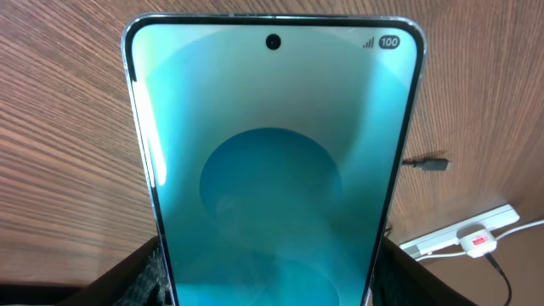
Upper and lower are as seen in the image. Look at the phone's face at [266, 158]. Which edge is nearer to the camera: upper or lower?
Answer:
Upper.
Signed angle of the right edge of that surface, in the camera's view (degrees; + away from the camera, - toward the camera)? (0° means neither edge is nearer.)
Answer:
-1
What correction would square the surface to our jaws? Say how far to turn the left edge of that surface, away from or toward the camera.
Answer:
0°.
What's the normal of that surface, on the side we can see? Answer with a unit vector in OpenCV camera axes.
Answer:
x=0.00, y=0.39, z=-0.92
